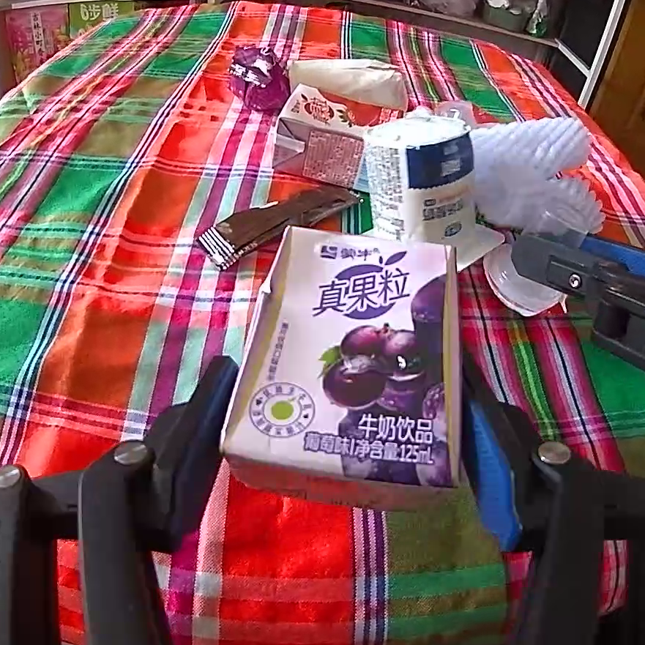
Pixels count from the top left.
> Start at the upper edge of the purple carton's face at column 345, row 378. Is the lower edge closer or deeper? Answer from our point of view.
closer
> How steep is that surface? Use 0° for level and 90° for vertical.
7°
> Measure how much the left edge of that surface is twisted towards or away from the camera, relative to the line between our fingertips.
0°
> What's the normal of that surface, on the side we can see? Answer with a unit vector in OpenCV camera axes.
x=-0.01, y=-0.57, z=-0.82
